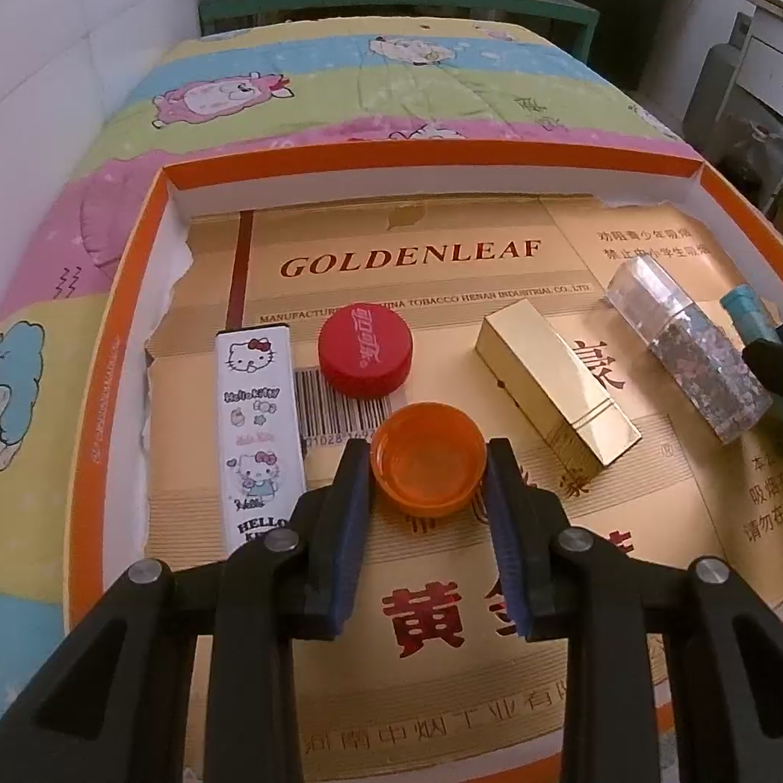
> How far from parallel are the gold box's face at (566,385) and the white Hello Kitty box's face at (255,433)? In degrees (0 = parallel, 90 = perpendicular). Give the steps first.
Normal (right, down, forward): [-0.02, -0.46, -0.89]
Other normal: [0.11, -0.47, -0.88]
Result: 7°
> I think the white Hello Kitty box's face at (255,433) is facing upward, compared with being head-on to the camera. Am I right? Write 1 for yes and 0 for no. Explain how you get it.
Normal (right, down, forward): [0.11, -0.47, -0.88]
Result: 1
